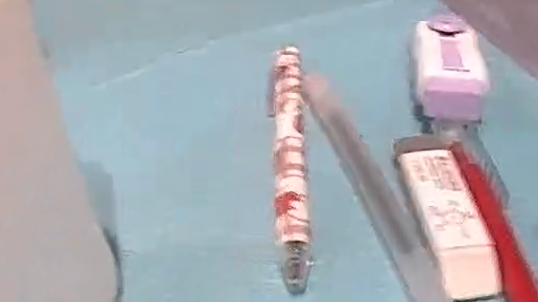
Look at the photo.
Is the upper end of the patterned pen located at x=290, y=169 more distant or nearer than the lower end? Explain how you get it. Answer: Ends: upper x=286, y=47; lower x=298, y=292
Axis, lower to upper (right, down, forward): (-0.02, -0.59, 0.81)
Result: More distant
